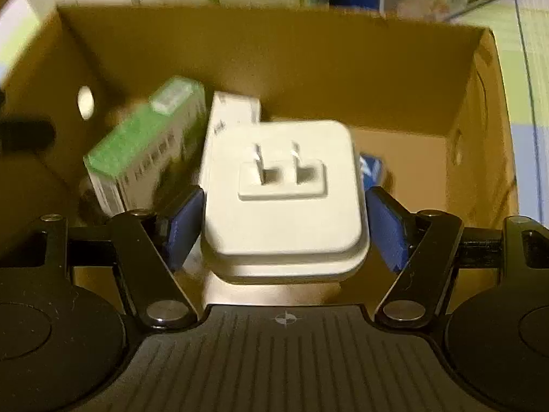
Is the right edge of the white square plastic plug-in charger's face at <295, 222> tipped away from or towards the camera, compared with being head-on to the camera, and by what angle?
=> Towards by 2 degrees
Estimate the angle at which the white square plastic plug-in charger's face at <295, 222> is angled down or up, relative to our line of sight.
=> Up by 23 degrees
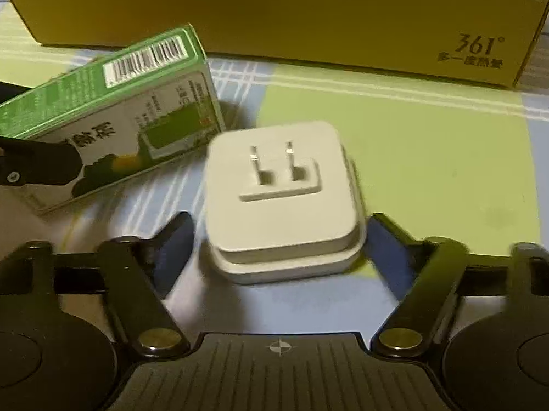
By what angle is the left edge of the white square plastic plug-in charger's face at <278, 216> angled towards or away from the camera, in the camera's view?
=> Away by 6 degrees
